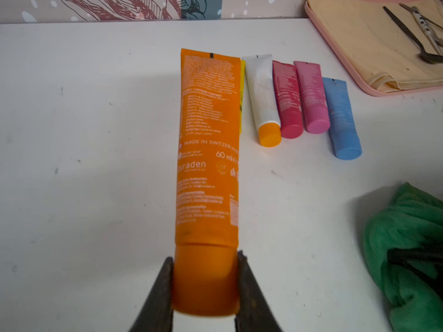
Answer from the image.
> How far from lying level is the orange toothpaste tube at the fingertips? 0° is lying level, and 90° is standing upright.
7 deg
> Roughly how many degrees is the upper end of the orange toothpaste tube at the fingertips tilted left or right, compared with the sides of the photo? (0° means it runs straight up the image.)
2 deg right
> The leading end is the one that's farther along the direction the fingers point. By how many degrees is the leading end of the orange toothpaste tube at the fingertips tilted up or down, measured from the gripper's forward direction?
42 deg up
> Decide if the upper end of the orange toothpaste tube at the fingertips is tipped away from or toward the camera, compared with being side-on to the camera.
Away from the camera
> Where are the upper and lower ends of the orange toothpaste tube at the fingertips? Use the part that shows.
x=212, y=48 and x=201, y=316
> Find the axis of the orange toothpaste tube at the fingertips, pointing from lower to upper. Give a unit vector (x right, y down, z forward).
(0.02, -0.95, 0.30)
